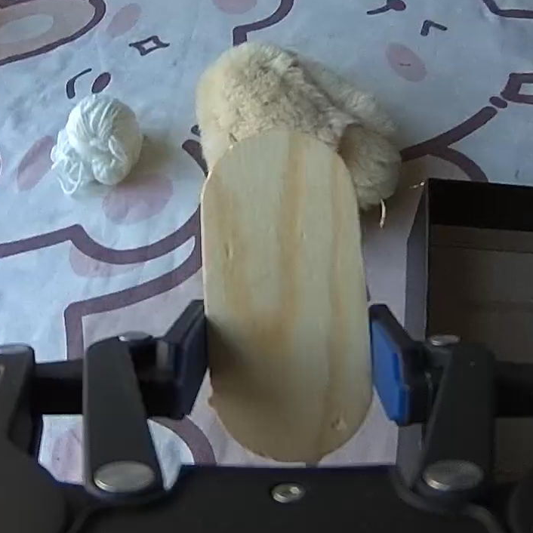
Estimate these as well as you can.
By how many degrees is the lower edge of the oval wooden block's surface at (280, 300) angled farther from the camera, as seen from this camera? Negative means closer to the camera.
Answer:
-2
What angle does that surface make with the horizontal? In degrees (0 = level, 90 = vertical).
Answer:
21°.
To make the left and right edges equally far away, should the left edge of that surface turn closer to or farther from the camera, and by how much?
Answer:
Turn it closer to the camera by 2°.
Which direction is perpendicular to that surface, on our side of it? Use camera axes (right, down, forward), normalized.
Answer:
x=-0.06, y=-0.09, z=-0.99
